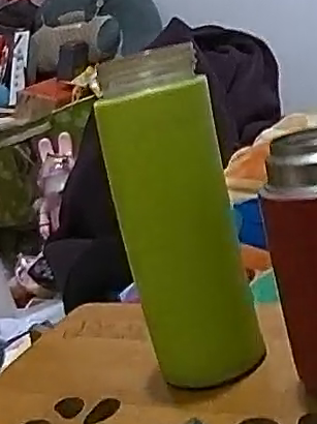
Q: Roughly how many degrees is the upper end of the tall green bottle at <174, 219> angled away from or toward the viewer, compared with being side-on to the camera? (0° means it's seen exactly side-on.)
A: 15 deg toward
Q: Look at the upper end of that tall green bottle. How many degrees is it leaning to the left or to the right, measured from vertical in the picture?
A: 14 deg left
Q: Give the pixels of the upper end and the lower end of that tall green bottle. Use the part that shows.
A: <140, 53> and <220, 384>
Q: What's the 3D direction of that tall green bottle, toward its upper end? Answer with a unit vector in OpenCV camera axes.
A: (-0.25, -0.94, -0.23)
